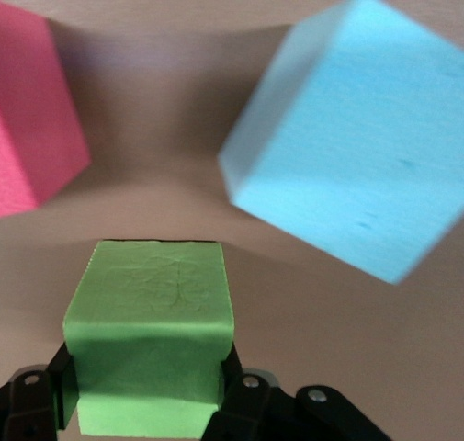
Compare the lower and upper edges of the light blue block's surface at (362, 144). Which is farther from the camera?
Lower.

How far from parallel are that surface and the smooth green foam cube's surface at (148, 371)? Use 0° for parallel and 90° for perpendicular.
3 degrees.

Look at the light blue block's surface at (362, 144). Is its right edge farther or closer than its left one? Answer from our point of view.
Farther.

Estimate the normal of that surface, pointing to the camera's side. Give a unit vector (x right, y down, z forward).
[0.09, 0.39, -0.92]

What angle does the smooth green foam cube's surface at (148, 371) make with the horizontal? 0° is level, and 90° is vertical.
2 degrees.

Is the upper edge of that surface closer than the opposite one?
Yes.

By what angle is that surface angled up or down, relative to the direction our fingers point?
18 degrees down.

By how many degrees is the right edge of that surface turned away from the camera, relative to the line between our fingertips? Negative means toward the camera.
-1

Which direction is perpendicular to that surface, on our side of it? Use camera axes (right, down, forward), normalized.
[0.13, 0.38, -0.92]

